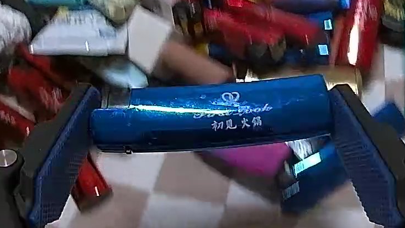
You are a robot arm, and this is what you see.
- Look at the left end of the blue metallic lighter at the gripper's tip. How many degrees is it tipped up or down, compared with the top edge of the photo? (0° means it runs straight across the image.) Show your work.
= Ends: left (90, 124); right (330, 102)
Result: 5 degrees down
